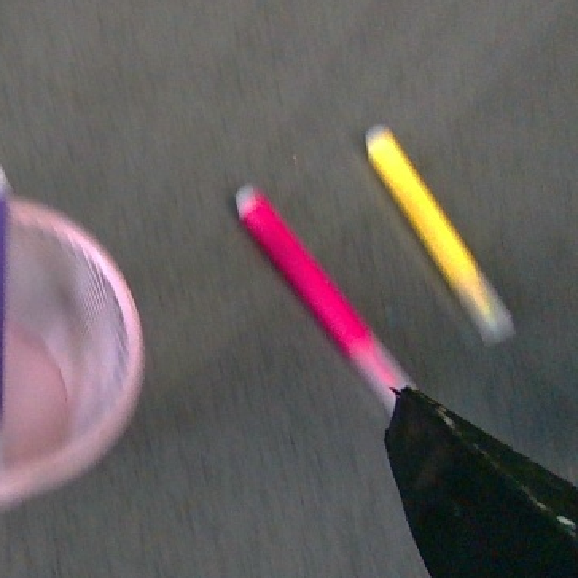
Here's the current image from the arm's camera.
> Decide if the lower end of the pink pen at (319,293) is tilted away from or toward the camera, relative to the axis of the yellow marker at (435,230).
away
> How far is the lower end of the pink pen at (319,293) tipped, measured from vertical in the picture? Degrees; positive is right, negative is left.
38
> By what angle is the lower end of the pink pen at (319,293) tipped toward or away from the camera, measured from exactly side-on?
0°
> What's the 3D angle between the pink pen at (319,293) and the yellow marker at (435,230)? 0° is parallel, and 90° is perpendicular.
14°
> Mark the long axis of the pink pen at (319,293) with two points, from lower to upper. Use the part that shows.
(406,405) and (239,190)
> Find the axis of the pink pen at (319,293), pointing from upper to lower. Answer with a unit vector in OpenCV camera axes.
[0.59, 0.81, -0.03]
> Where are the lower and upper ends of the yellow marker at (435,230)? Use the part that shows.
(504,338) and (370,129)
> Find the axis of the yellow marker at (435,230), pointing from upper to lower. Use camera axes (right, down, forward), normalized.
[0.44, 0.88, -0.20]
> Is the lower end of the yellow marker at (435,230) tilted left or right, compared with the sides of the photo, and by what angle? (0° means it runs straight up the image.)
right by 33°
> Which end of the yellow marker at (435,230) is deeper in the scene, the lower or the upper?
upper
